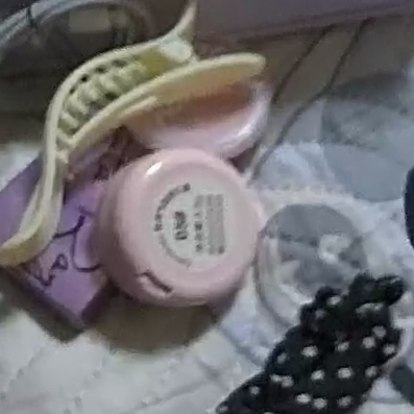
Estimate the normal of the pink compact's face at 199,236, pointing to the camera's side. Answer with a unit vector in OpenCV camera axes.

x=0.45, y=-0.13, z=-0.88

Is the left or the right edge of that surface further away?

right

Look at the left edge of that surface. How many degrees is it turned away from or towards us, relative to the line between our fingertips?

25 degrees towards

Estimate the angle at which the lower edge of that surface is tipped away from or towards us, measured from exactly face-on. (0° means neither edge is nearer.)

6 degrees towards

